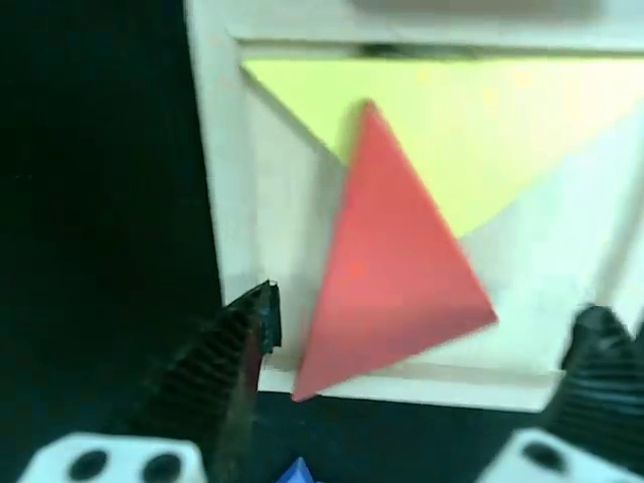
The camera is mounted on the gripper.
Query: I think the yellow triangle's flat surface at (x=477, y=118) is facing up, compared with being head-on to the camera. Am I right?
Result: No.
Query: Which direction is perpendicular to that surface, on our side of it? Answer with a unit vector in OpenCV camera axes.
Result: [-0.03, 0.49, -0.87]
